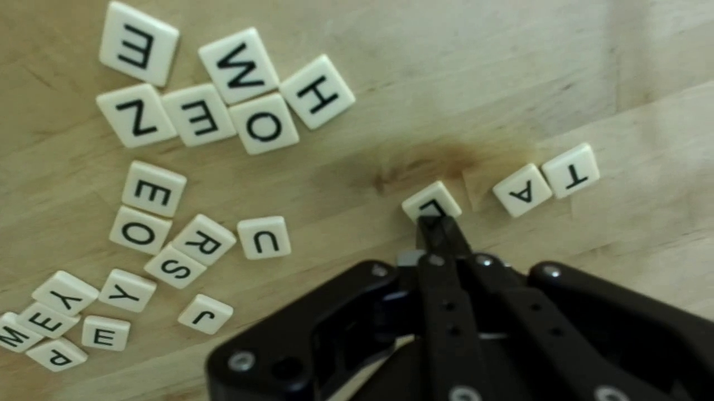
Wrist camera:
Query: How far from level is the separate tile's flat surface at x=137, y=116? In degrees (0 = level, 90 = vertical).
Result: 1°
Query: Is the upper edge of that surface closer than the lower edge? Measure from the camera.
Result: yes
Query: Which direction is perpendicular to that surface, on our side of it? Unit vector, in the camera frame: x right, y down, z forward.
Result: x=0.10, y=0.56, z=-0.82
